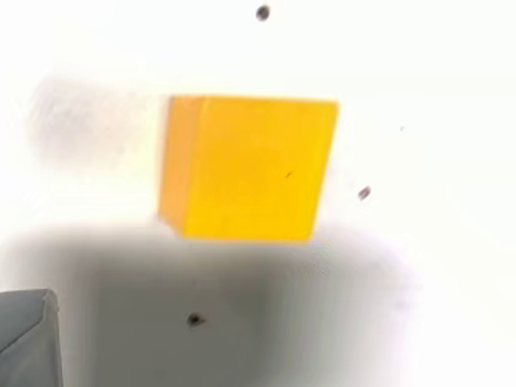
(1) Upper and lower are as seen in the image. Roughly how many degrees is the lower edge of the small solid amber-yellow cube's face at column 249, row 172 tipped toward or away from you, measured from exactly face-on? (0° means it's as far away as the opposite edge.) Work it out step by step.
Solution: Normal (right, down, forward): [0.34, 0.15, -0.93]
Result: Away by 7°
